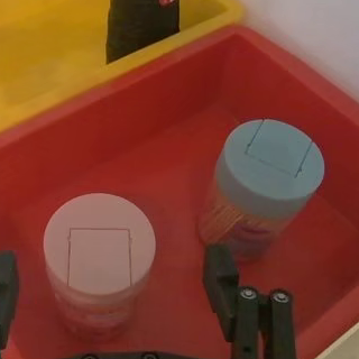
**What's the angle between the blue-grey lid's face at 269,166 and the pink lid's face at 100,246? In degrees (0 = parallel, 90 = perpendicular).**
3°.

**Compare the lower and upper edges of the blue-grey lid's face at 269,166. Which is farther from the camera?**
Upper.

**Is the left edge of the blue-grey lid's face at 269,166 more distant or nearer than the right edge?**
Nearer.

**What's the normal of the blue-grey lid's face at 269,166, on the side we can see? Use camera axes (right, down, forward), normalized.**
(0.10, -0.50, -0.86)

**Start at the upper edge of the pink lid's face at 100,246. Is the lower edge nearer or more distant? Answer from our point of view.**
Nearer.

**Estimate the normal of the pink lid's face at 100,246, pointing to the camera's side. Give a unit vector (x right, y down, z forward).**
(0.15, -0.52, -0.84)

